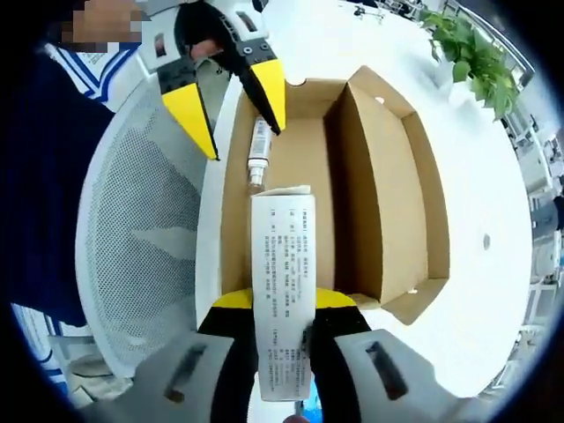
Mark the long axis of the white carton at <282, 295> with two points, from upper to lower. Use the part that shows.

<283, 186> and <281, 401>

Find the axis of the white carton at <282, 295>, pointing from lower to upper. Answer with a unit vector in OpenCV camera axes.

(0.01, -0.99, 0.17)

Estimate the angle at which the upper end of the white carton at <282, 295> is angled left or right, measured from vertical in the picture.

0 degrees

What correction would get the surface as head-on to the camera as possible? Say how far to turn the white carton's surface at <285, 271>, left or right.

Turn it 2 degrees left

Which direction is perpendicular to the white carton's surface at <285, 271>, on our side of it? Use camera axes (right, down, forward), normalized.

(0.02, -0.16, -0.99)

